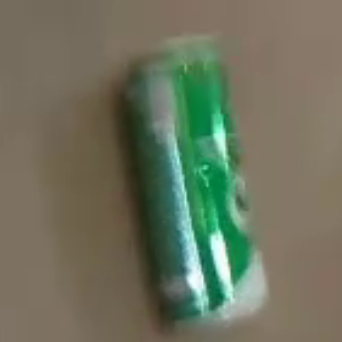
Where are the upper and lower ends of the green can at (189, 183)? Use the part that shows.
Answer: (172, 41) and (215, 324)
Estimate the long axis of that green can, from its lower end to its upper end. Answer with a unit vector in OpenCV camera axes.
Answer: x=-0.17, y=-0.98, z=0.09
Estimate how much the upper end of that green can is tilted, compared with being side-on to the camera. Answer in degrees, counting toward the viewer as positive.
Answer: -4
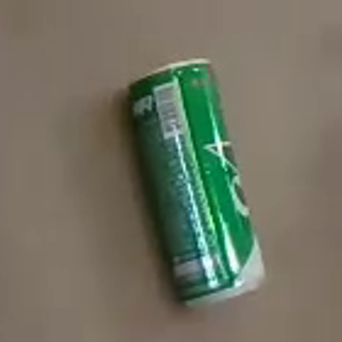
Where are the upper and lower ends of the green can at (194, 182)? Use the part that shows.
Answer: (164, 66) and (228, 298)
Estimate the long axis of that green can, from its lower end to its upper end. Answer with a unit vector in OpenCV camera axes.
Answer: x=-0.28, y=-0.96, z=0.08
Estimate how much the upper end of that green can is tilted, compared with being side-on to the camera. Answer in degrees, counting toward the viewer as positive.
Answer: -3
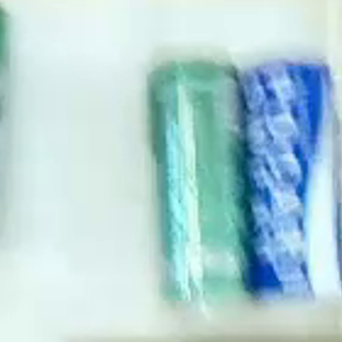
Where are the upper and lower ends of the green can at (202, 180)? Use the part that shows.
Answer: (196, 60) and (208, 301)
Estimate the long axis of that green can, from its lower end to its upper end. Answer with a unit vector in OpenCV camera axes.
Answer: x=-0.05, y=-0.97, z=0.24
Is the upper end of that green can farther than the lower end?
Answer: yes
